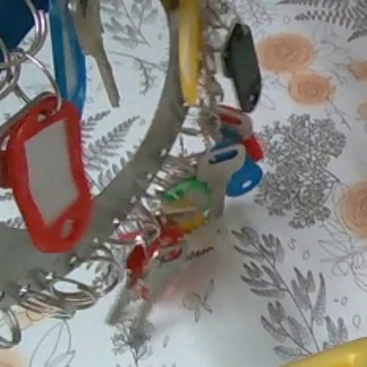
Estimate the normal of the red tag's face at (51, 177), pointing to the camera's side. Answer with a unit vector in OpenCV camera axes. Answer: x=0.82, y=0.26, z=-0.50
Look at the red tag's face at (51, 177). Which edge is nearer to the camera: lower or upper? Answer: upper
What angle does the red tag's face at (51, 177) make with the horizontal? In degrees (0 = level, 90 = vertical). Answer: 87 degrees
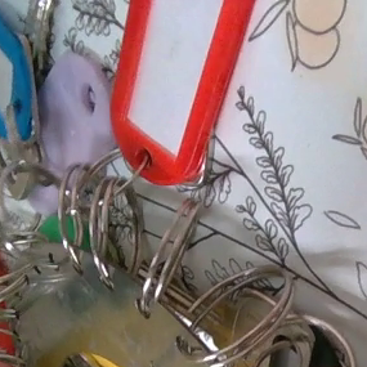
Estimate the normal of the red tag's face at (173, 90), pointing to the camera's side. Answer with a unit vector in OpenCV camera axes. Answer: x=-0.73, y=0.12, z=-0.67
